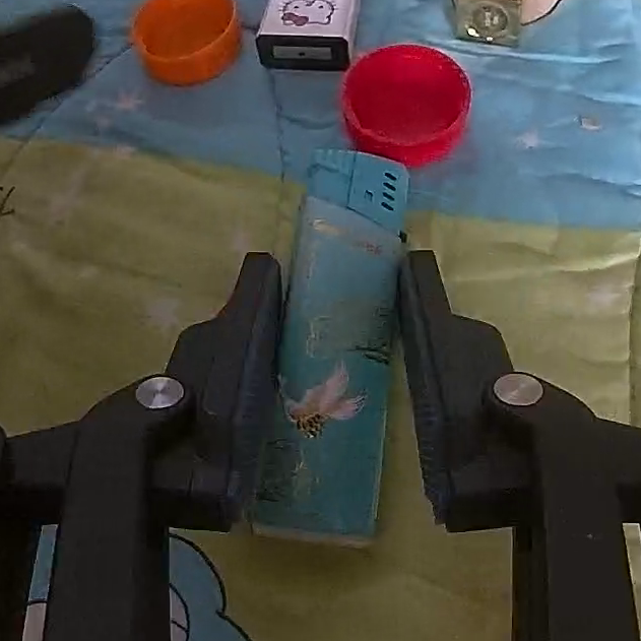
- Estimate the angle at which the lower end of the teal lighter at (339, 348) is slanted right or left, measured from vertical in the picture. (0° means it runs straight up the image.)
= Left by 8 degrees.
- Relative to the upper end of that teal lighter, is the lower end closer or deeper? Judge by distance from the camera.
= Closer.
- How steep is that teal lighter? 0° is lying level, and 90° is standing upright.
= 3 degrees.
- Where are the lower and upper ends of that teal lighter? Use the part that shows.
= (311, 542) and (365, 152)
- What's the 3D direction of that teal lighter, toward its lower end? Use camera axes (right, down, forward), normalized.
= x=-0.14, y=0.95, z=-0.27
